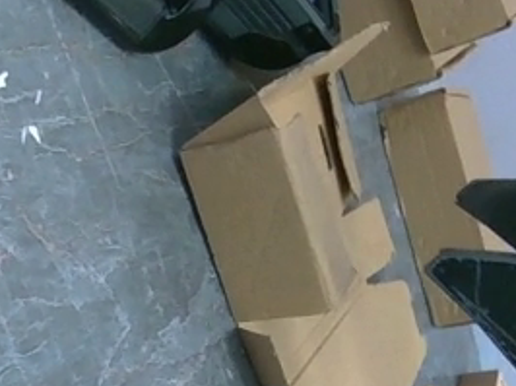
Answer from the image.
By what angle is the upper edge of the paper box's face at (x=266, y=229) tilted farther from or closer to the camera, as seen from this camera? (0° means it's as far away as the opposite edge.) Closer to the camera by 20 deg
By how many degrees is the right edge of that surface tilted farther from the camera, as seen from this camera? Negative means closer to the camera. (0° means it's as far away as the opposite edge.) -23
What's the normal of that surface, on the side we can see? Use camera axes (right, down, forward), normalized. x=-0.37, y=0.28, z=-0.88
